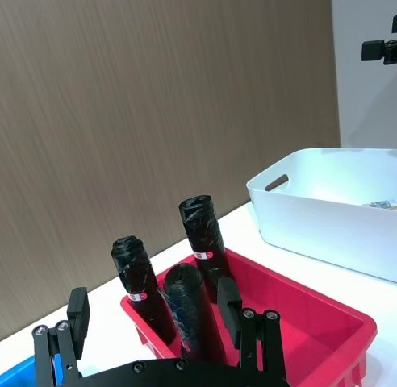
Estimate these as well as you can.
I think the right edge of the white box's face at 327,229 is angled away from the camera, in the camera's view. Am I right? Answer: no
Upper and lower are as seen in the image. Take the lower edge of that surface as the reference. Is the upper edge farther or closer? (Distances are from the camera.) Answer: closer
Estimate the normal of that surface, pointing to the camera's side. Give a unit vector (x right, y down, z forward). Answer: [-0.69, 0.50, -0.52]
